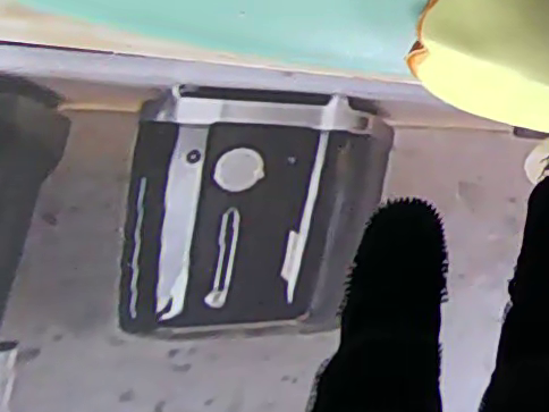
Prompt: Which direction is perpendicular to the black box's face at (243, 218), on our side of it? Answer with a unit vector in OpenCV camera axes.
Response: [-0.06, 0.00, -1.00]

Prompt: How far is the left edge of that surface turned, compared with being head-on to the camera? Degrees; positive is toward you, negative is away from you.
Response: -5

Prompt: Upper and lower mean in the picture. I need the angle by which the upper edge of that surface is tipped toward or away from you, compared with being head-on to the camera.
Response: 1 degree toward

